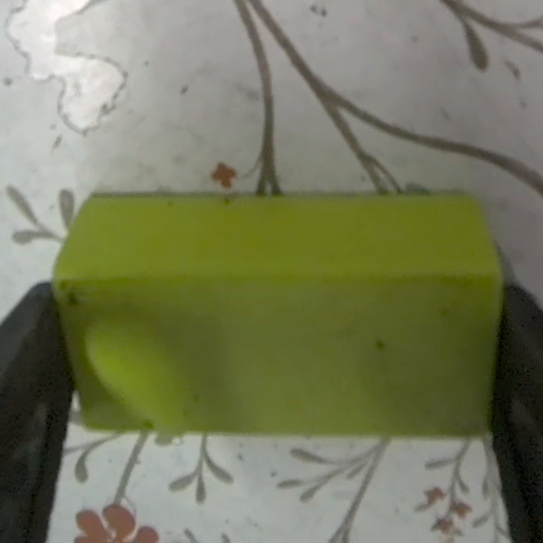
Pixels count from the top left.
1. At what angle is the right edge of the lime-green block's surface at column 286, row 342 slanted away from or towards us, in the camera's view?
3° towards us
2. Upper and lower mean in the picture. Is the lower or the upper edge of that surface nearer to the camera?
The upper edge
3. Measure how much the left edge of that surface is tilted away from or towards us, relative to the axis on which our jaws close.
3° away from us
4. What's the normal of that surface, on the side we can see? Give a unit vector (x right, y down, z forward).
[-0.05, 0.68, -0.74]
